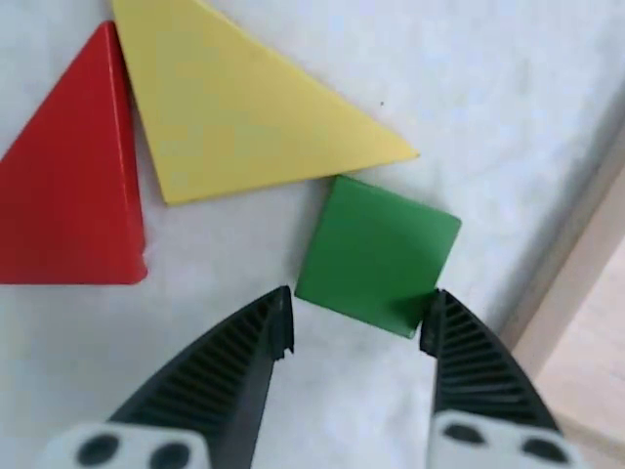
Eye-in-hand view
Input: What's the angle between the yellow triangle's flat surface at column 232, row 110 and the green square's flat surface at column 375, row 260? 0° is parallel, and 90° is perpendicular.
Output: 2 degrees
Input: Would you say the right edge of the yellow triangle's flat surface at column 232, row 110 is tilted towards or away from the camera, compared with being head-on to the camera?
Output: Towards the camera
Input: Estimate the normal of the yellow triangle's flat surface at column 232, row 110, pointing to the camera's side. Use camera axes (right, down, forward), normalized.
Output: (-0.07, 0.19, -0.98)
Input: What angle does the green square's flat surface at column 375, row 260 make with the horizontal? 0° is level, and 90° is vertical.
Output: 2 degrees
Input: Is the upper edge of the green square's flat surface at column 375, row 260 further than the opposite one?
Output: No
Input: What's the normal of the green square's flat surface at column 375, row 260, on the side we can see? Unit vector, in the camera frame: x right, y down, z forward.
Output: (-0.10, 0.21, -0.97)
